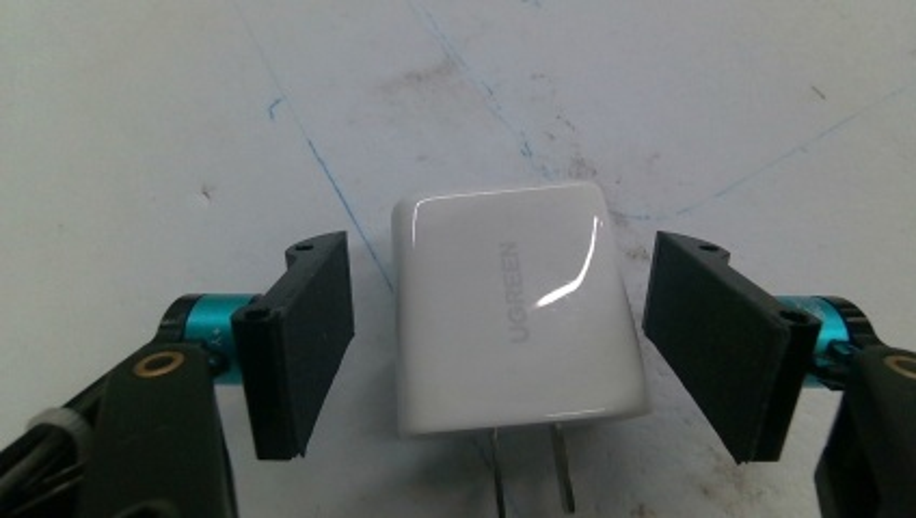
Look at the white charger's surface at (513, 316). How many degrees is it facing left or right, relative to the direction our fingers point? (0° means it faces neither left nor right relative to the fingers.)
2 degrees left
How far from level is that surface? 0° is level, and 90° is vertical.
2 degrees
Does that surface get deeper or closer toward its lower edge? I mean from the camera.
Closer
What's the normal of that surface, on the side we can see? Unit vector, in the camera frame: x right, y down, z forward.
[-0.02, -0.36, -0.93]
